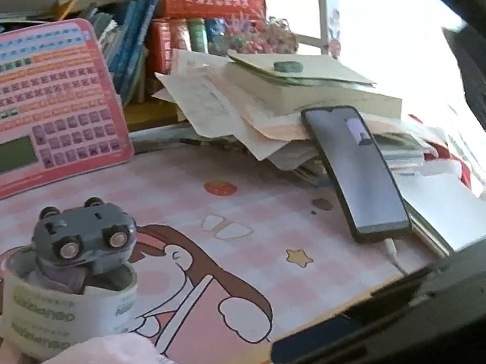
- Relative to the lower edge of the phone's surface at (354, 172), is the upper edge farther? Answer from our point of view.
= Yes
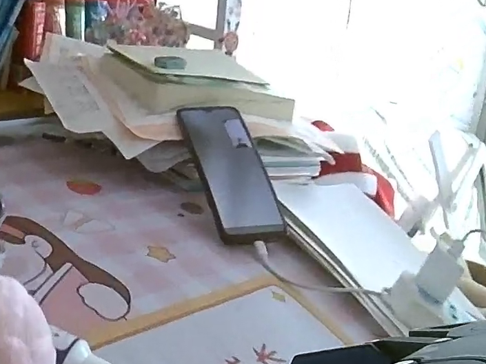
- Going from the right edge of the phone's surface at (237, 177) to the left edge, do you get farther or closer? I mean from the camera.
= Closer
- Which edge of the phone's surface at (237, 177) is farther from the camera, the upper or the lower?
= Upper
